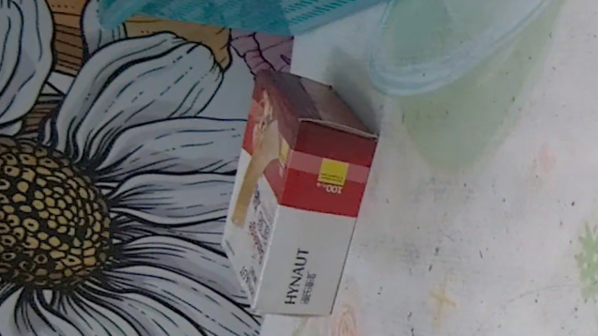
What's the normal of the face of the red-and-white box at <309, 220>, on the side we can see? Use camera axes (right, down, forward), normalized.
x=0.20, y=0.33, z=-0.92
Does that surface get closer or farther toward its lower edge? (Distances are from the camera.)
Farther
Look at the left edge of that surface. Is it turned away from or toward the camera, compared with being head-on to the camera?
Toward the camera
